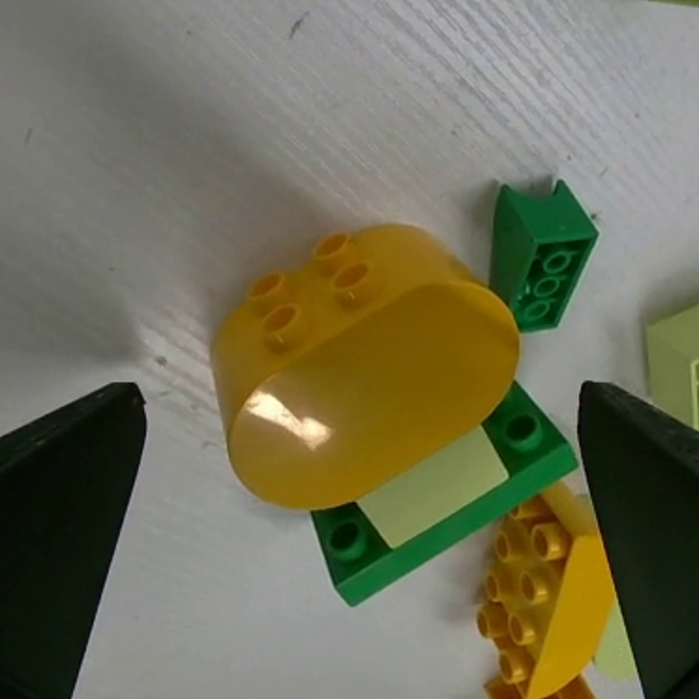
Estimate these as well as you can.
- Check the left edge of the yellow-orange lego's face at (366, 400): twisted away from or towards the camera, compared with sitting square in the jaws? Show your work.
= Normal (right, down, forward): (0.25, 0.50, -0.83)
Line between the fingertips: (1.00, -0.01, -0.05)
Result: towards
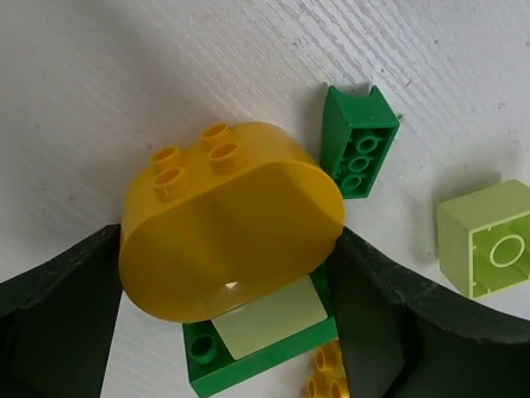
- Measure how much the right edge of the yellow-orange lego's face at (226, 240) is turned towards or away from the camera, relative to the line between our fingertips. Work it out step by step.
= Normal (right, down, forward): (0.22, 0.49, -0.84)
Line between the fingertips: (1.00, -0.01, 0.05)
Result: 10° away
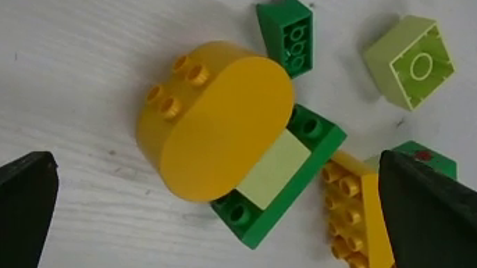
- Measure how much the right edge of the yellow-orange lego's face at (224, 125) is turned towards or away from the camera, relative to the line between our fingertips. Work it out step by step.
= Normal (right, down, forward): (0.42, 0.36, -0.83)
Line between the fingertips: (1.00, -0.01, 0.00)
Result: 25° away
